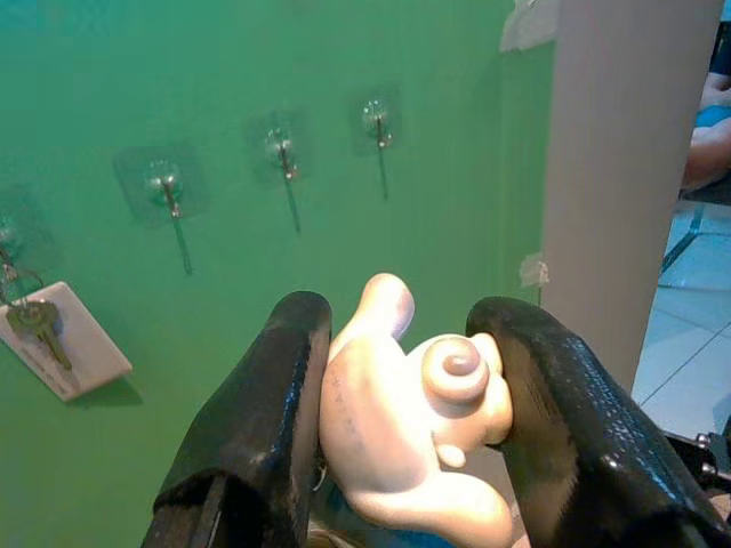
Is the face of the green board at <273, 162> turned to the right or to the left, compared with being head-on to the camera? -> To the right.
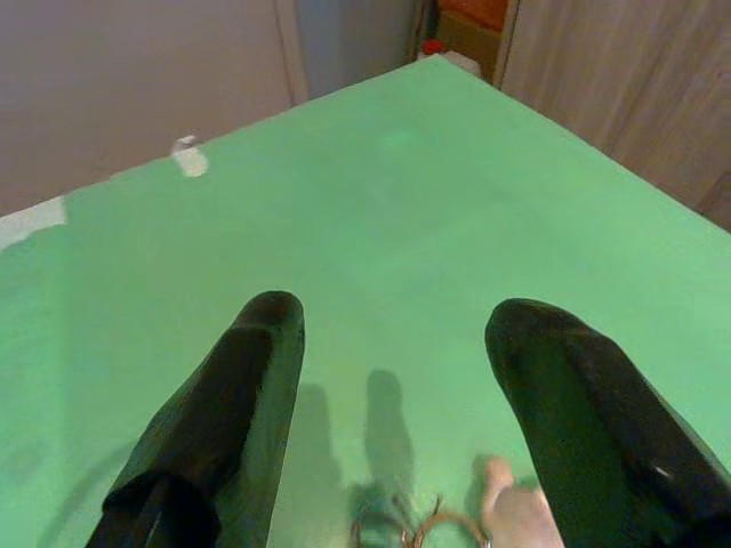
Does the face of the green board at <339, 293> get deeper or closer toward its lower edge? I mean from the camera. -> Closer.
